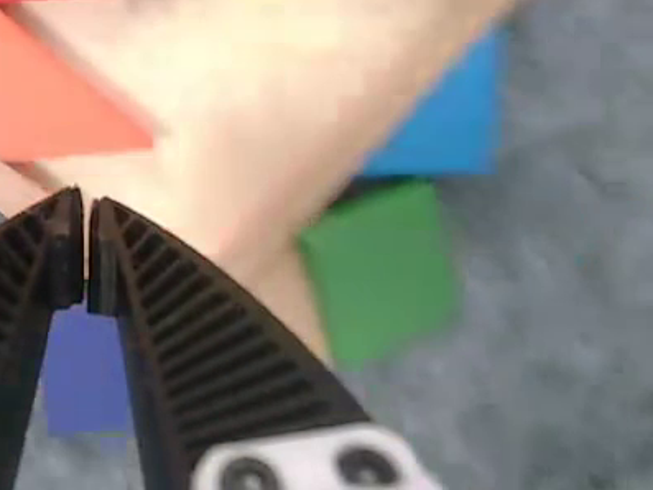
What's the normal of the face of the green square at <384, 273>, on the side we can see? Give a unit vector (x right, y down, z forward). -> (0.42, 0.33, -0.84)
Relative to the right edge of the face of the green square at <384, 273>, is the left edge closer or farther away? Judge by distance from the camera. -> closer
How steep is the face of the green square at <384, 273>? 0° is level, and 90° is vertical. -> 9°
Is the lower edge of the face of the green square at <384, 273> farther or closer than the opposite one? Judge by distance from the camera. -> farther
